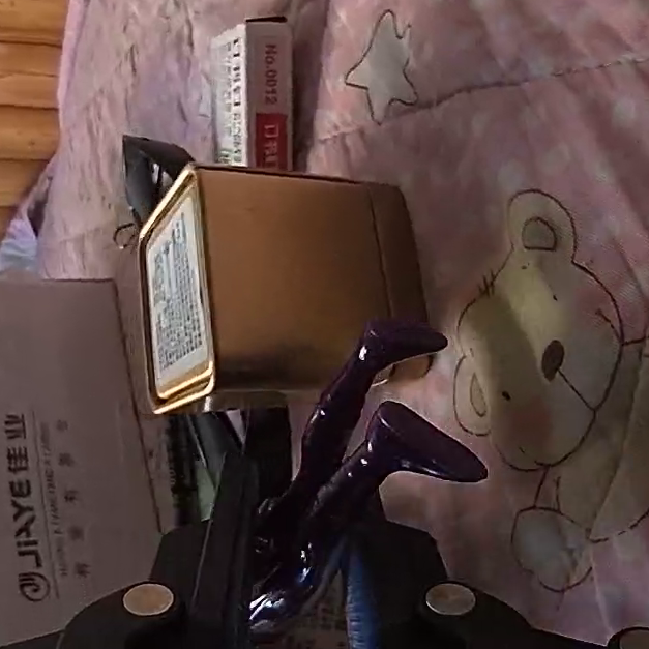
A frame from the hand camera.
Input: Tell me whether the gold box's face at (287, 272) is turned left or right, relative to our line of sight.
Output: Right.
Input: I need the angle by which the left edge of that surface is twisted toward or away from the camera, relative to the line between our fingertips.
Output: Toward the camera by 24 degrees.
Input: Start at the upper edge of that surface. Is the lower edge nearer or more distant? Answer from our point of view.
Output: Nearer.
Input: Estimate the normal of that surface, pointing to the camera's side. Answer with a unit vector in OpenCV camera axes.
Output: x=0.46, y=-0.24, z=-0.86
